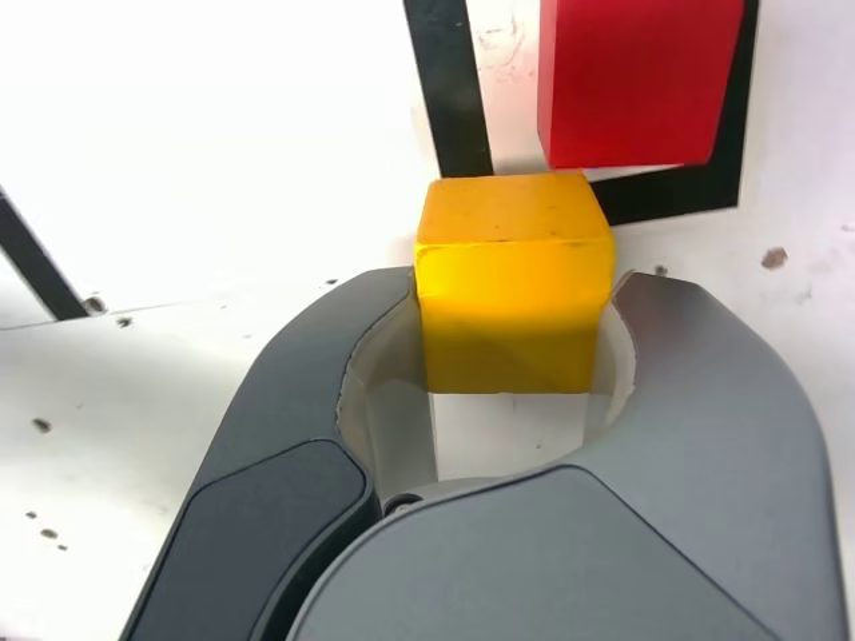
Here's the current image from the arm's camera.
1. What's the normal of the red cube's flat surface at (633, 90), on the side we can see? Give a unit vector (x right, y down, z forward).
(-0.12, 0.54, -0.84)
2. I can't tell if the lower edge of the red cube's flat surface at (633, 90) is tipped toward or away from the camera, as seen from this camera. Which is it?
away
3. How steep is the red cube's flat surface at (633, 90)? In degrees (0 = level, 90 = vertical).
2 degrees
